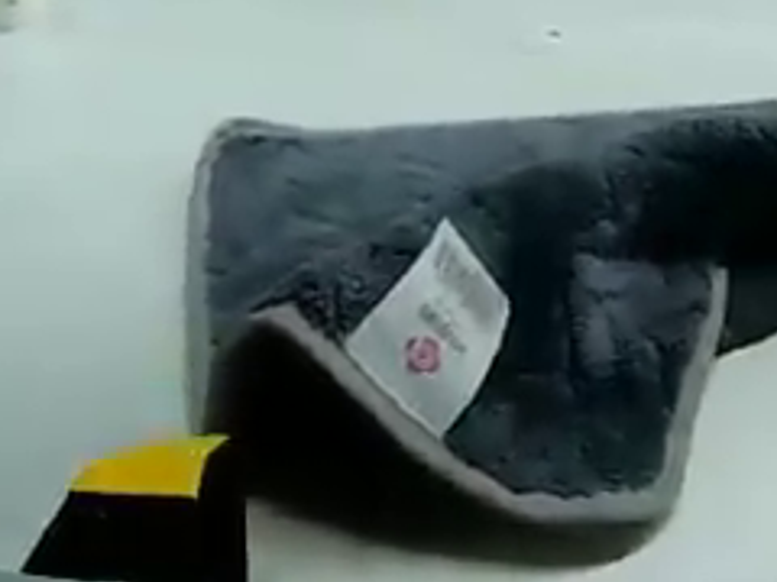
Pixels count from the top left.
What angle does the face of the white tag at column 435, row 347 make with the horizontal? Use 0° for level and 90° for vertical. 50 degrees
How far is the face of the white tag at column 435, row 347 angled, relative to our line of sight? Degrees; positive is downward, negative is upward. -13
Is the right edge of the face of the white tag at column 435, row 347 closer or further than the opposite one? Further
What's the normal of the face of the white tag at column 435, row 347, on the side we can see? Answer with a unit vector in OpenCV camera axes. [0.61, -0.22, -0.76]
